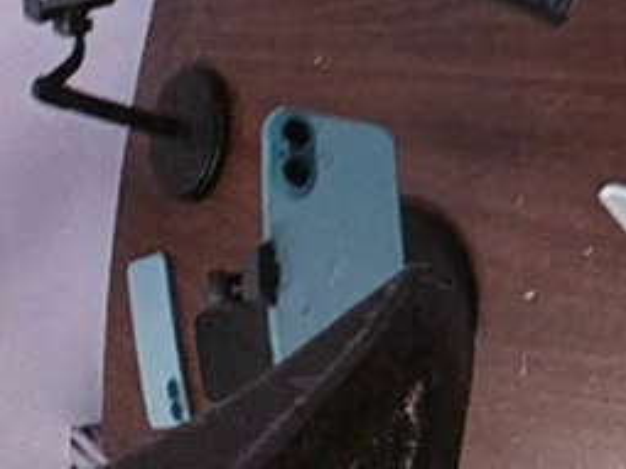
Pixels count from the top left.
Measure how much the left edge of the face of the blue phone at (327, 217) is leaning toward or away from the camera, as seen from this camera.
33 degrees toward.

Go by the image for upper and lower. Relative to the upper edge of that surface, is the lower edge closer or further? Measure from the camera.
Closer.

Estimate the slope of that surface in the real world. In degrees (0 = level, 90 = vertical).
80 degrees.

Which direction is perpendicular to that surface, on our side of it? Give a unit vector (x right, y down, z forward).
[0.52, -0.15, -0.84]

